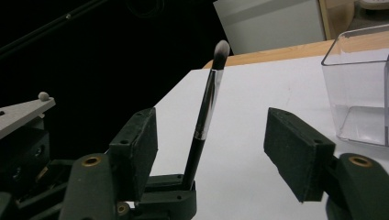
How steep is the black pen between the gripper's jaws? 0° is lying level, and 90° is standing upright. 49°.
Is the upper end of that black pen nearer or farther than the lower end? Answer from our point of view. Nearer.
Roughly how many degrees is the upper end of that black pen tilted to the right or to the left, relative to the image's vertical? 15° to the right.
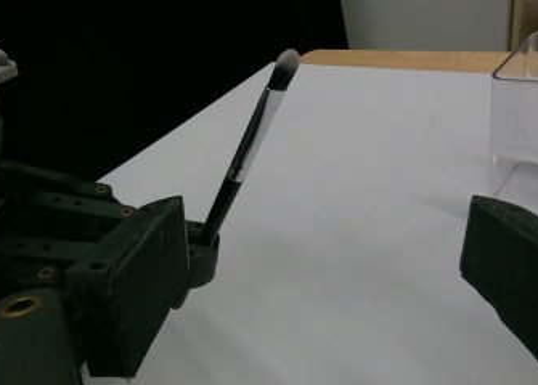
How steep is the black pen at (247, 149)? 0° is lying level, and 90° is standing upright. 47°.
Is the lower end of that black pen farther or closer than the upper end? Farther.
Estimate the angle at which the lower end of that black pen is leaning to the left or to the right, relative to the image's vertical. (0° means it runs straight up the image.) 25° to the left.
